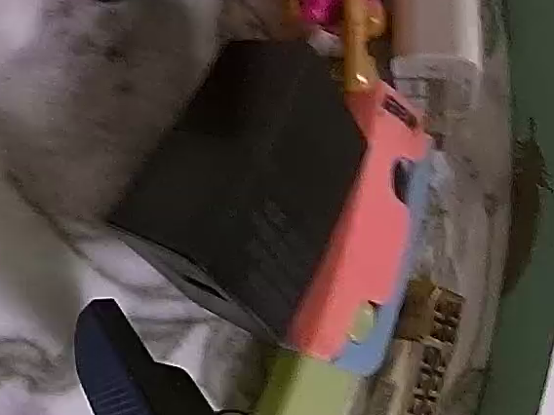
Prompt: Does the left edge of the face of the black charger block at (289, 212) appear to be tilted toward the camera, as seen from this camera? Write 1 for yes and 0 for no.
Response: 1

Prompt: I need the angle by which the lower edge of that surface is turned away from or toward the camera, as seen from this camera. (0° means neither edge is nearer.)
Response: 10 deg away

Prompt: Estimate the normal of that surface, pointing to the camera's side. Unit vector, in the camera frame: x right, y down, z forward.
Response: x=0.74, y=0.10, z=-0.67

